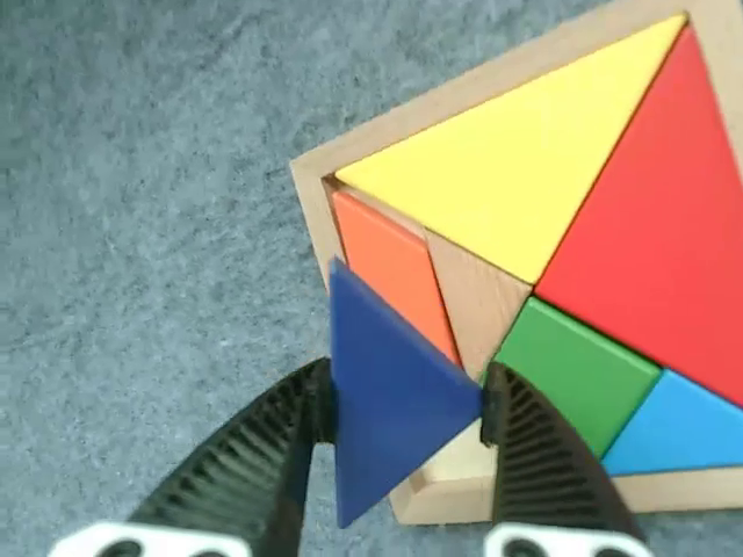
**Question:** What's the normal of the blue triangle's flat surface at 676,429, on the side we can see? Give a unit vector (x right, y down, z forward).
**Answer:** x=-0.49, y=0.11, z=-0.86

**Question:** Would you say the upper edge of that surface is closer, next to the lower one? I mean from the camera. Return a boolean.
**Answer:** true

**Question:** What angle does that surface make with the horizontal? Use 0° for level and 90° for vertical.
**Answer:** 3 deg

